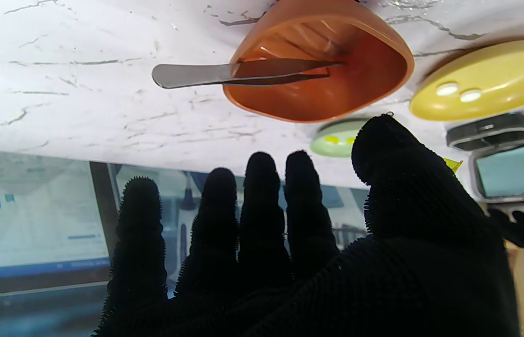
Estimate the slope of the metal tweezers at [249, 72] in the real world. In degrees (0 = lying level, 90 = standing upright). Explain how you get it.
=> Ends: right [343, 68]; left [152, 78]
Axis, left to right (right, down, forward): [0.78, -0.26, 0.57]
Up: [-0.02, 0.97, -0.26]
Result: 25°
